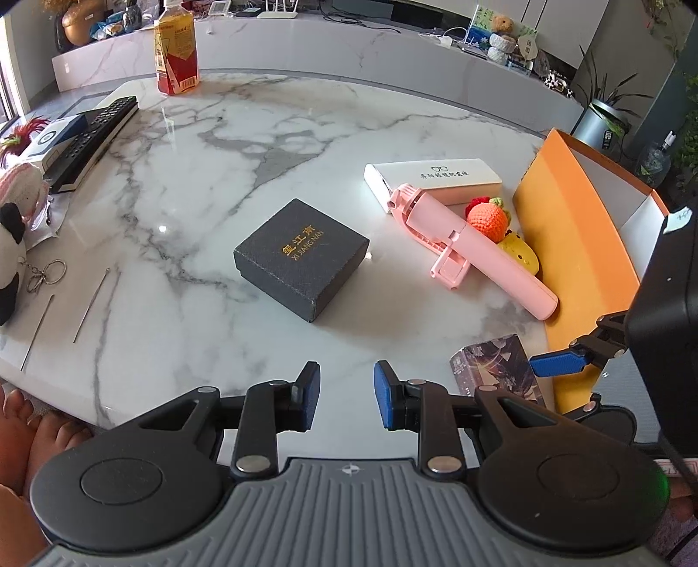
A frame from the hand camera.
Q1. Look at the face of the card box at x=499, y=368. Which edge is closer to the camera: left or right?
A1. the left edge

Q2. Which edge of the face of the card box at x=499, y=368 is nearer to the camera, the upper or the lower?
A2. the lower edge

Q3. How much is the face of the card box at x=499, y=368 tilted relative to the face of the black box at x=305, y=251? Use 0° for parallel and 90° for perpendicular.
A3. 1 degree

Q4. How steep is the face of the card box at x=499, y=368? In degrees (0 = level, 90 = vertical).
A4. 1 degree

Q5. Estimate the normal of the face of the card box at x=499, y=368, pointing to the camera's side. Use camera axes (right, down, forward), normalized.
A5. [0.14, -0.55, -0.82]

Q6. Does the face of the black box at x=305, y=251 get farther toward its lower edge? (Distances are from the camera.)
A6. no

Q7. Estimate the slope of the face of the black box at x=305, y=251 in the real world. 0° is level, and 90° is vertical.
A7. 1 degree

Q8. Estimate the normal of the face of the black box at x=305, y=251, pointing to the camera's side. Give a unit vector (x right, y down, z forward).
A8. [0.16, -0.56, -0.82]

